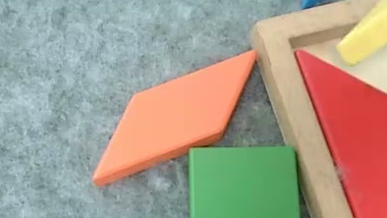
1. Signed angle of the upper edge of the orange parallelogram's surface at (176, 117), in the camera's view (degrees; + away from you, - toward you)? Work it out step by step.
Normal (right, down, forward): [0.03, -0.52, -0.85]
Result: 30
